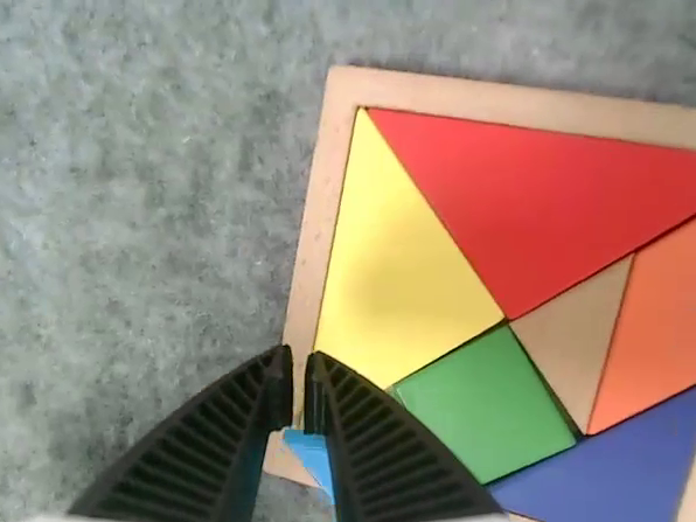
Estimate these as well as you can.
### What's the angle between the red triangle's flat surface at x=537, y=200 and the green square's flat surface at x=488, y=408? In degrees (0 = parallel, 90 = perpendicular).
1°

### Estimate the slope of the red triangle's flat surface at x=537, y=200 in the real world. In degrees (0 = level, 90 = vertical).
1°

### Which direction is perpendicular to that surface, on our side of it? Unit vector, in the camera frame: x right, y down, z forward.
x=-0.25, y=0.06, z=-0.97

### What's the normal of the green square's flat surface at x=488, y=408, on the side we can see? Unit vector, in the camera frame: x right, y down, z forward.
x=-0.24, y=0.06, z=-0.97

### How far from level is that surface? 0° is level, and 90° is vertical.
2°

